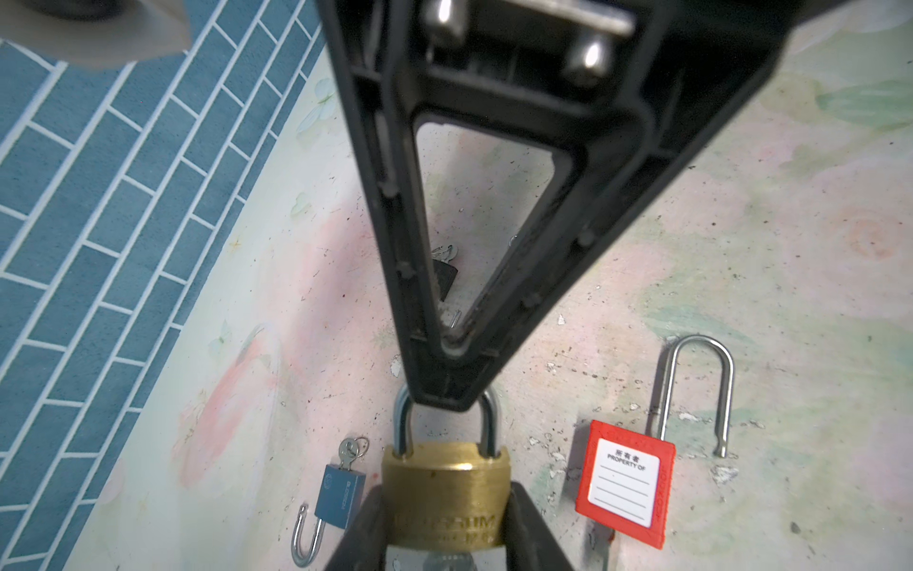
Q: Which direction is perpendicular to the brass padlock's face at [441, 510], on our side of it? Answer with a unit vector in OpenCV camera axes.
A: [0.00, 0.16, -0.99]
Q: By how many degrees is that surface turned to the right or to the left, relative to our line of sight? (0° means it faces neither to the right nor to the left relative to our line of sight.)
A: left by 4 deg
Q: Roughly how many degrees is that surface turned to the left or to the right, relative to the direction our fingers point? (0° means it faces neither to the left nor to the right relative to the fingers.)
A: left by 3 deg
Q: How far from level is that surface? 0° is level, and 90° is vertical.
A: 43 deg
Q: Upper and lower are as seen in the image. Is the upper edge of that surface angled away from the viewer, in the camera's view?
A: nope
